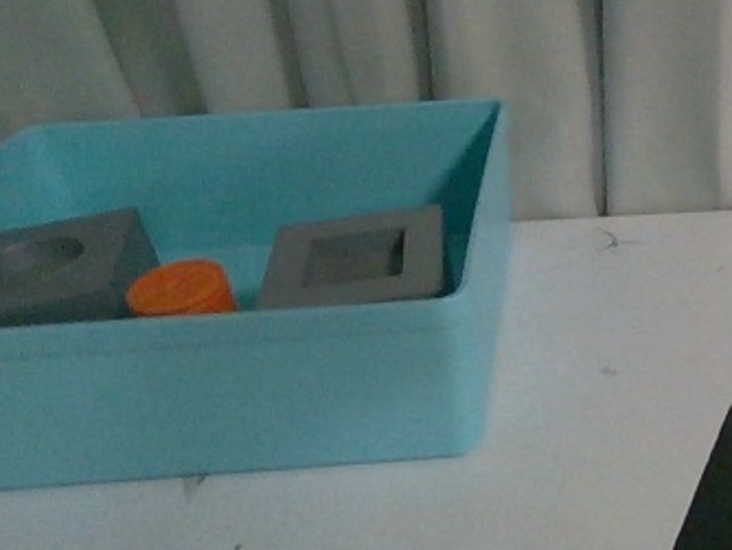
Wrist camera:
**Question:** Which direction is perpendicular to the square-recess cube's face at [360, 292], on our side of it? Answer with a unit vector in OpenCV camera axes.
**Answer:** [-0.22, -0.81, -0.55]

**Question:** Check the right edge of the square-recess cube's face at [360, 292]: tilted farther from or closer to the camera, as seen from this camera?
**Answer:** closer

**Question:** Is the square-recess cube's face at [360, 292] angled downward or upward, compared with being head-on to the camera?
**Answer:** up

